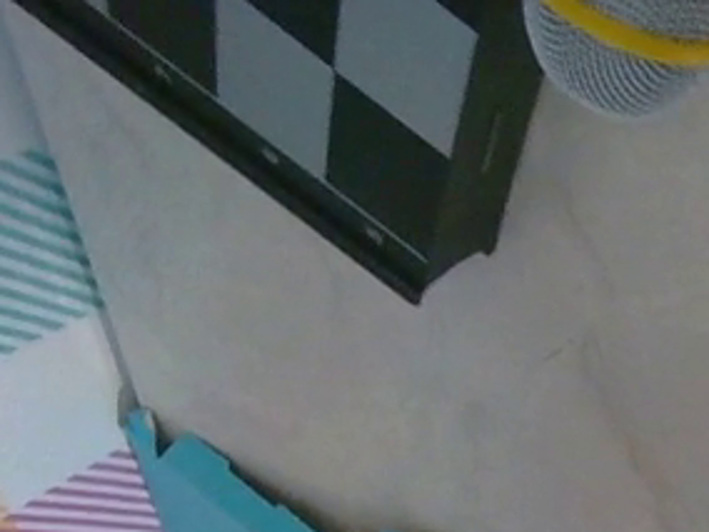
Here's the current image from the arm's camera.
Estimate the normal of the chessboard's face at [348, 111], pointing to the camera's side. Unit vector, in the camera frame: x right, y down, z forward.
(-0.67, 0.45, -0.59)
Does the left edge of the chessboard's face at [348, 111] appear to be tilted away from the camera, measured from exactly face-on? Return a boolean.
True
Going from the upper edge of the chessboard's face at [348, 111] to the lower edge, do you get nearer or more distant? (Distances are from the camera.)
More distant
